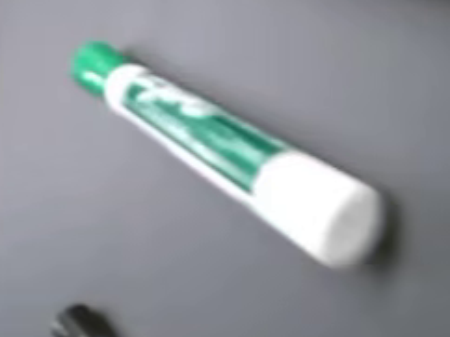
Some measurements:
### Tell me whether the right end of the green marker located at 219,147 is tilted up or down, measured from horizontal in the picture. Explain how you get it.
Ends: right 376,249; left 75,53
Result: Down

